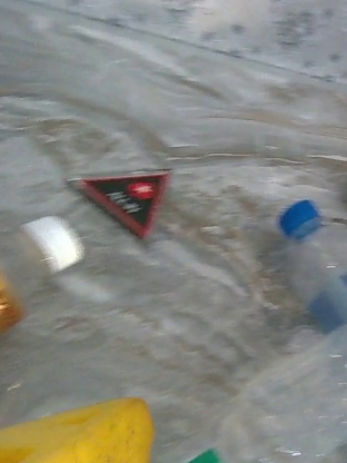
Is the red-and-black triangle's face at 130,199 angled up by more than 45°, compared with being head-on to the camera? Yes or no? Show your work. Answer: Normal (right, down, forward): x=0.16, y=-0.53, z=-0.83
Result: No
